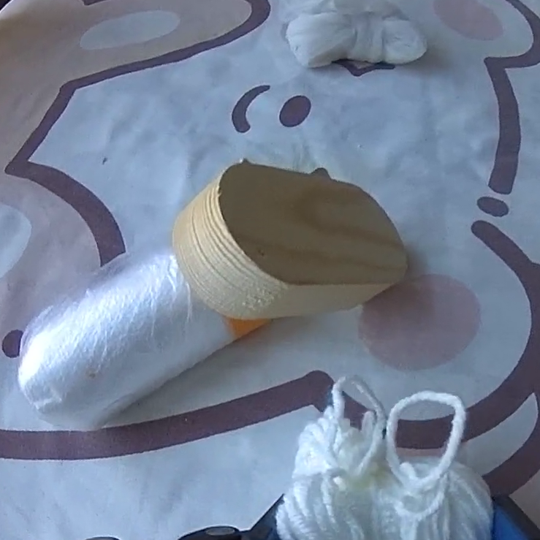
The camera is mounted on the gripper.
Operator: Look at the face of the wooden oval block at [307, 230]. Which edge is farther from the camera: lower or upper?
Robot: the upper edge
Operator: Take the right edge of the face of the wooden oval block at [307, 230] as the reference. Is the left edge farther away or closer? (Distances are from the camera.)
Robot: closer
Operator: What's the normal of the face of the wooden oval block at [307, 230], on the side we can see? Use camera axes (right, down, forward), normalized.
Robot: x=0.64, y=-0.46, z=-0.61
